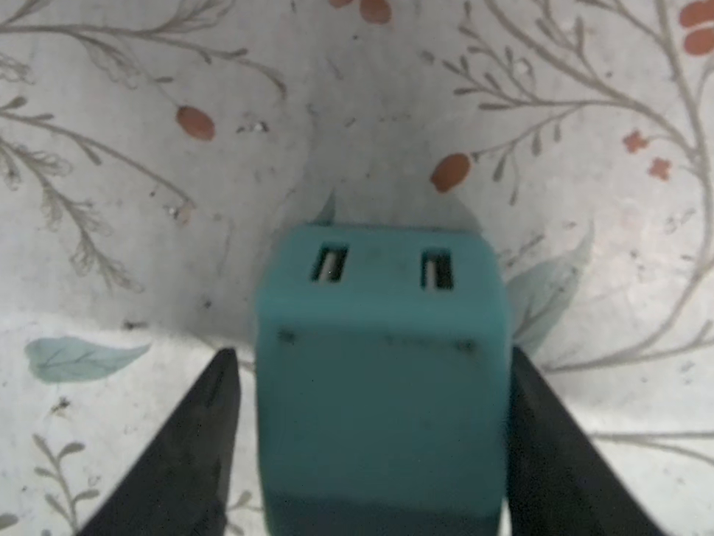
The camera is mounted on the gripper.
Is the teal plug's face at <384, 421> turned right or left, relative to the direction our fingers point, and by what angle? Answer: left by 4 degrees
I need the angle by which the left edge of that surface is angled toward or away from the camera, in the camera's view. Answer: away by 2 degrees
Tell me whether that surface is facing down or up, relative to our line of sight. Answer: down
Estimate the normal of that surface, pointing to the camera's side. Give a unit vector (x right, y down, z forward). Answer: (-0.07, 0.45, -0.89)
